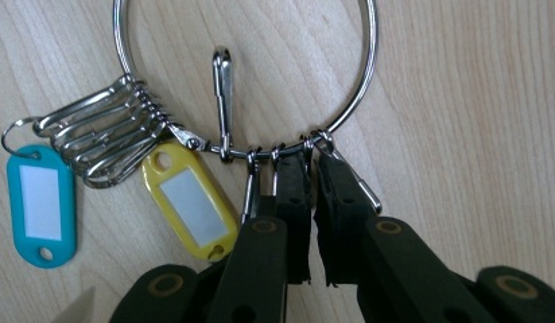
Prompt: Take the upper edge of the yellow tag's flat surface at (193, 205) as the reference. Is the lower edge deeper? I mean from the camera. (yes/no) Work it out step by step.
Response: Normal (right, down, forward): [0.05, 0.17, -0.98]
Result: Yes

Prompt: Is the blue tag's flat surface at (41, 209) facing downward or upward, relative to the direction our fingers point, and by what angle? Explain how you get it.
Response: Normal (right, down, forward): [0.02, 0.20, -0.98]
Fingers: [0.02, -0.31, 0.95]
Result: 6° up

